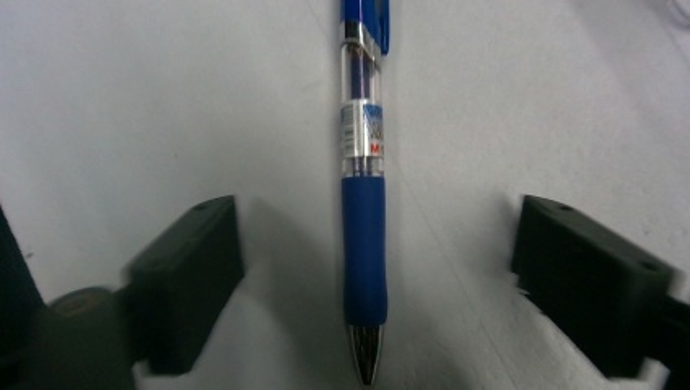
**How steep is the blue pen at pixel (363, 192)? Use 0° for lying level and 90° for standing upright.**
1 deg.

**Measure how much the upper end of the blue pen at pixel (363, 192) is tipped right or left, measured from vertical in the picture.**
1 deg left.

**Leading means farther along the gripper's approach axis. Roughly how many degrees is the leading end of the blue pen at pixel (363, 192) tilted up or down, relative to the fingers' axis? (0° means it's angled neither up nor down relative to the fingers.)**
68 deg up.

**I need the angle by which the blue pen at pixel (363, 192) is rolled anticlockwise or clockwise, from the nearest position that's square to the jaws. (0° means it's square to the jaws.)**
1 deg anticlockwise.

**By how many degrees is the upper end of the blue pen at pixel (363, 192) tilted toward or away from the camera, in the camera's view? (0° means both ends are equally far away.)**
6 deg away.

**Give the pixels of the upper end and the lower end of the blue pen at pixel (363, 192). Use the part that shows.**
(361, 0) and (364, 384)

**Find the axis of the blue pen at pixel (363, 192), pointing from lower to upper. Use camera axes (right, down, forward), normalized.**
(-0.01, -1.00, 0.08)

